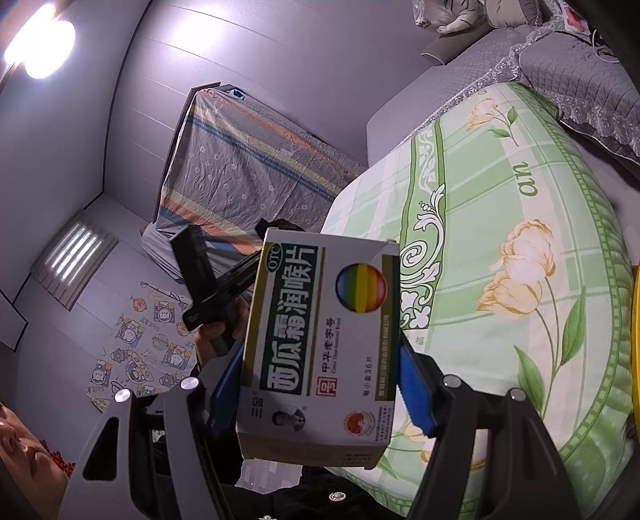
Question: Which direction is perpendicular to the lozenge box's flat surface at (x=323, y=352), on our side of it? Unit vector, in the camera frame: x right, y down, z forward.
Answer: (0.02, -0.46, -0.89)

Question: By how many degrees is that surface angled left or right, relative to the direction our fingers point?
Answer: Right by 1 degree

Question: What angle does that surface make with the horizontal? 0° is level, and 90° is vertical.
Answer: 61 degrees

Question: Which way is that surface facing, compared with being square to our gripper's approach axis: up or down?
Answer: Up

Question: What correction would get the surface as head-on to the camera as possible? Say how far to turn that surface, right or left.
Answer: Turn it left by 2 degrees

